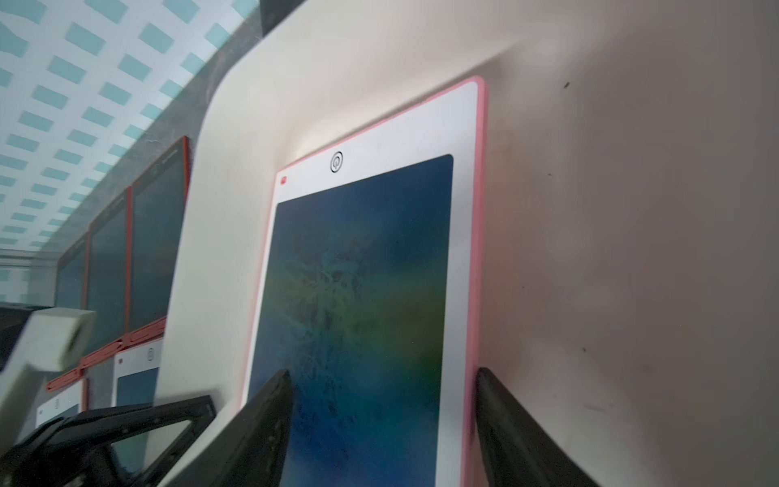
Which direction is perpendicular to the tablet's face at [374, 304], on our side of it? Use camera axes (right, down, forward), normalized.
(-0.60, -0.18, -0.78)

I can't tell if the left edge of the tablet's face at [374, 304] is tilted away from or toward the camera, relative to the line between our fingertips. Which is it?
Away.

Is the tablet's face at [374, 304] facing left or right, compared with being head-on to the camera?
Left.

